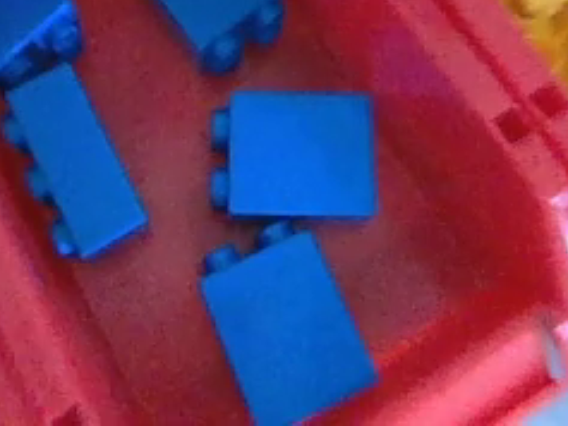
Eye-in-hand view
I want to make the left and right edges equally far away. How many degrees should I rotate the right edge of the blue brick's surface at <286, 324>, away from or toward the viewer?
turn it 4 degrees toward the viewer

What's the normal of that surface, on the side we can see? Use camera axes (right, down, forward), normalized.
(0.07, -0.11, -0.99)

